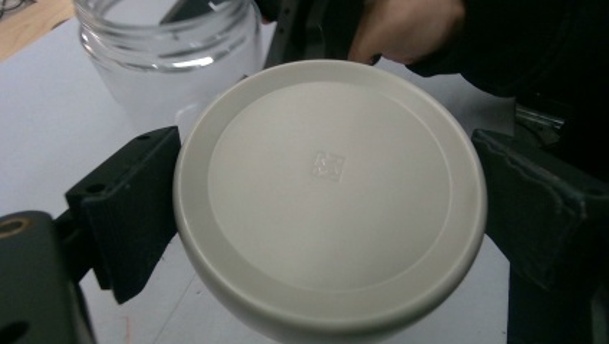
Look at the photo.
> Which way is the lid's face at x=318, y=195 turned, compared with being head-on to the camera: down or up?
Up
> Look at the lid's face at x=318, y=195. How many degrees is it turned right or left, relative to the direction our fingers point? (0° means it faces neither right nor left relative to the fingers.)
0°
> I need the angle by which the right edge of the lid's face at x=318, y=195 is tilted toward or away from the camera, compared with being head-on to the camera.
2° away from the camera
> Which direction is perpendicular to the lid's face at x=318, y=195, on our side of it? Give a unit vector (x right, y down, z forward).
x=0.00, y=-0.45, z=-0.89
